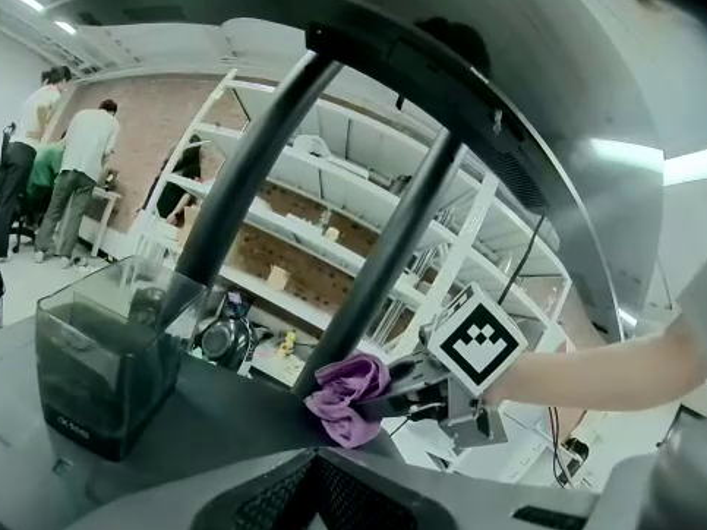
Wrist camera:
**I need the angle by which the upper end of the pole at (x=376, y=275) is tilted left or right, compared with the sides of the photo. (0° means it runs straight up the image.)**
right by 31°

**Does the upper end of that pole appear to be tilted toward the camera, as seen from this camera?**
no

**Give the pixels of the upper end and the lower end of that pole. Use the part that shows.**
(x=457, y=134) and (x=300, y=397)

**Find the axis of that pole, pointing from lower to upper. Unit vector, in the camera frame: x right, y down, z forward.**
[0.51, -0.85, 0.14]

